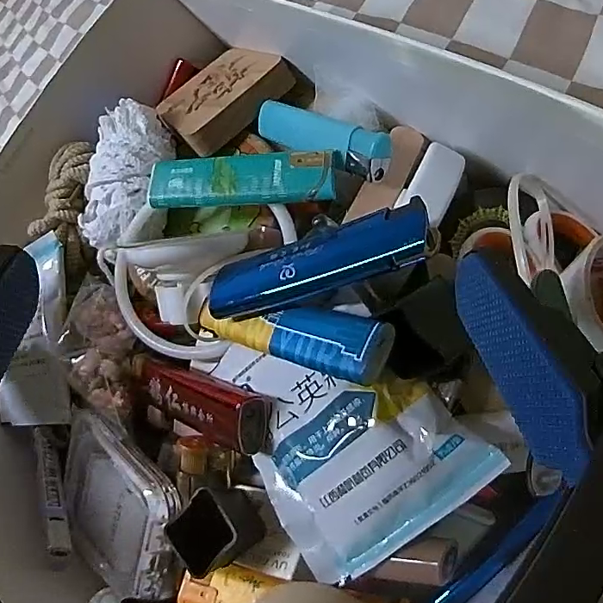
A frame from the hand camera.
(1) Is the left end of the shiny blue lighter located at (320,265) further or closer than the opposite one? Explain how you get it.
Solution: Ends: left (207,302); right (431,222)
Axis, right to left (right, down, forward): (-0.83, 0.26, 0.50)
Result: further
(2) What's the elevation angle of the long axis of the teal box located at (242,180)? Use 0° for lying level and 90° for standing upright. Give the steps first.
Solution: Ends: right (336,174); left (148,185)
Axis, left to right (right, down, forward): (0.97, 0.00, -0.26)
Up: (-0.50, -0.20, -0.84)
Result: 16 degrees
